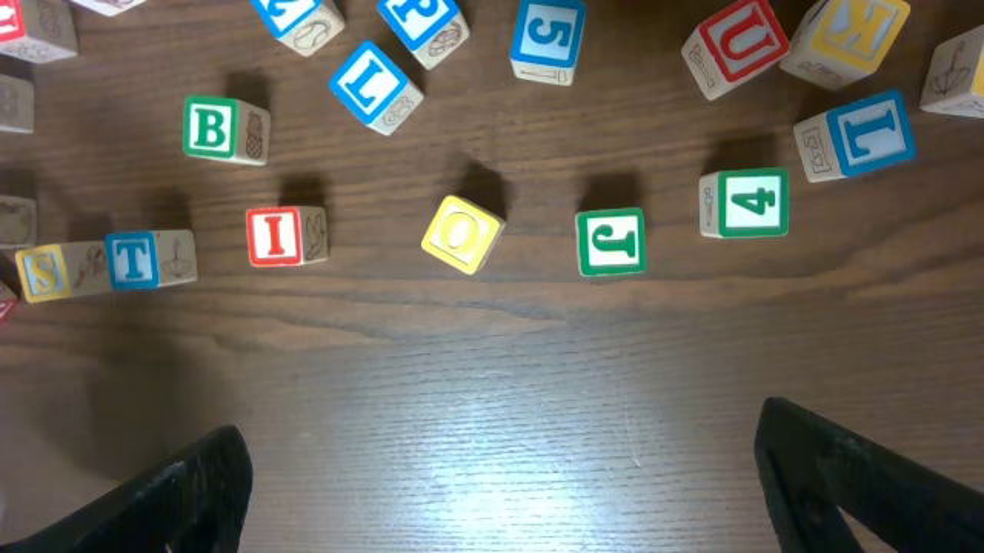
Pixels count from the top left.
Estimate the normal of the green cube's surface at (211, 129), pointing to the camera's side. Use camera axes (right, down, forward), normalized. [-0.12, 0.12, -0.99]
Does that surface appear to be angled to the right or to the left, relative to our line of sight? To the left.
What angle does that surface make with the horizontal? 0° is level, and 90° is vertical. 0 degrees.
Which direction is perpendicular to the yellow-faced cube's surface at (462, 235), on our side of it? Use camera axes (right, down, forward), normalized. [-0.15, 0.12, -0.98]
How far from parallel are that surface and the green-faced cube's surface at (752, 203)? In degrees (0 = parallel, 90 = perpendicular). 1 degree.
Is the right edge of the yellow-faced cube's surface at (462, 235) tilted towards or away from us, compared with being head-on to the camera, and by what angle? Towards us by 12 degrees.
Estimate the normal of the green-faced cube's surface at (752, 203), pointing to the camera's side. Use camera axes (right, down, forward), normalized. [-0.14, 0.12, -0.98]
